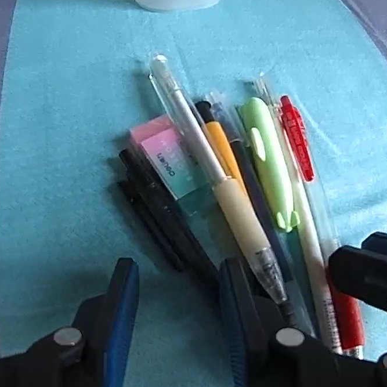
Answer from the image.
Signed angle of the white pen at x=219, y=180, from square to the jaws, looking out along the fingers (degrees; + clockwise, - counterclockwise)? -32
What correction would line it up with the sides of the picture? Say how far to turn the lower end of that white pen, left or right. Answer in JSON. {"turn": "left", "degrees": 29}
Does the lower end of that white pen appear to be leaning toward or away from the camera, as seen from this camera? toward
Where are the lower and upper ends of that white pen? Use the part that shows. x=284, y=302 and x=150, y=59
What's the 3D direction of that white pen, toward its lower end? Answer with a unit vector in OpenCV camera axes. x=0.41, y=0.81, z=-0.41
